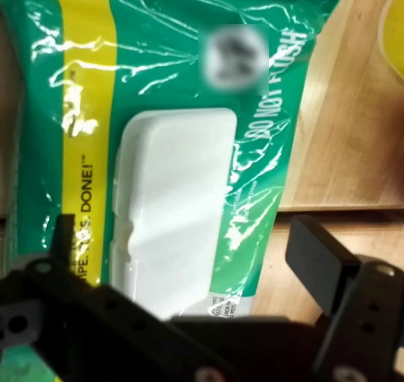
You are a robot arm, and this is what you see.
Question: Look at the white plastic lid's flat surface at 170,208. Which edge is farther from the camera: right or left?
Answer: The right edge

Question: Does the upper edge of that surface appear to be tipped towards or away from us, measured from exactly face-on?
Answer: Towards us

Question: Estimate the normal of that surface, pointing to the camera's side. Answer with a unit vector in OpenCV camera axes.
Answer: [0.64, 0.34, -0.69]

